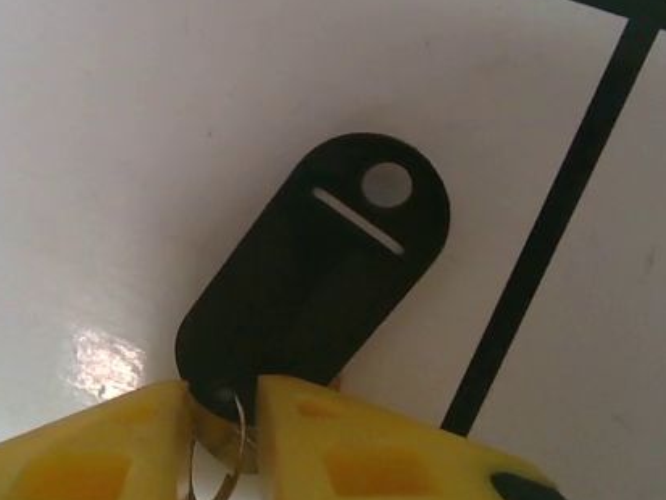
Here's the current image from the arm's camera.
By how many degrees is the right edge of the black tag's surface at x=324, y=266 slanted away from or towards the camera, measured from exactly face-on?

1° towards.

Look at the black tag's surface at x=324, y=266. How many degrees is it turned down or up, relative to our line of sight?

11° down.

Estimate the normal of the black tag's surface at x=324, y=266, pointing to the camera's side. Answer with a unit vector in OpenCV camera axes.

[-0.01, 0.17, -0.99]

